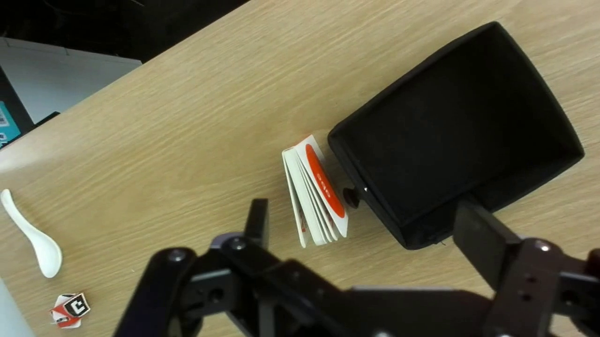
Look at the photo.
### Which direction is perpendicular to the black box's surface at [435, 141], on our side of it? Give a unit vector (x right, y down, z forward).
[-0.15, 0.21, -0.97]

